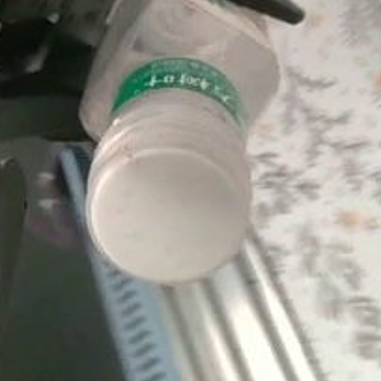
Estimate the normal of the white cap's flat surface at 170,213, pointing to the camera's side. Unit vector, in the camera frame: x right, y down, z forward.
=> x=0.04, y=0.46, z=-0.89
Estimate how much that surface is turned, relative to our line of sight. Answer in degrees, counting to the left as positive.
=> -1
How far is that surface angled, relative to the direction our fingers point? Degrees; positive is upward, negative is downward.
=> 30
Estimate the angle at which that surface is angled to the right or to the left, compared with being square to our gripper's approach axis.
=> To the right by 5°.
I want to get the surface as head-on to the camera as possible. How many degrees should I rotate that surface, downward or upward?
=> Turn it upward by 29°.
